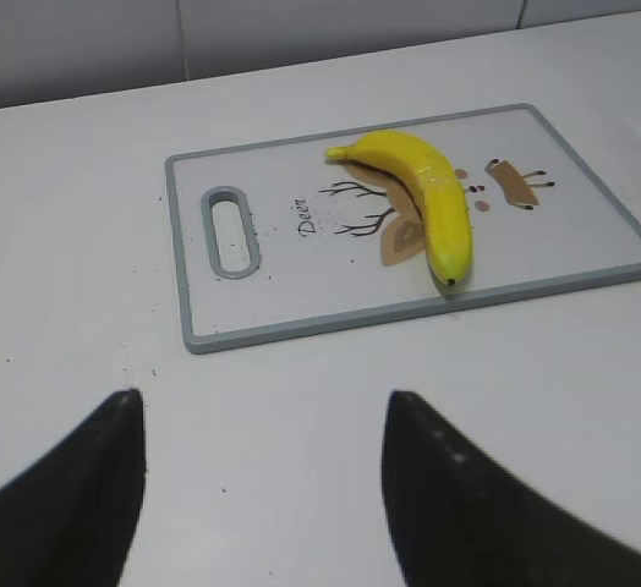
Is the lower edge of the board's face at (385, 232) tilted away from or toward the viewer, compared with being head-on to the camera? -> toward
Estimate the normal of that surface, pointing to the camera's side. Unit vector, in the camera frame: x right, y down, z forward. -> (0.03, -0.64, -0.77)
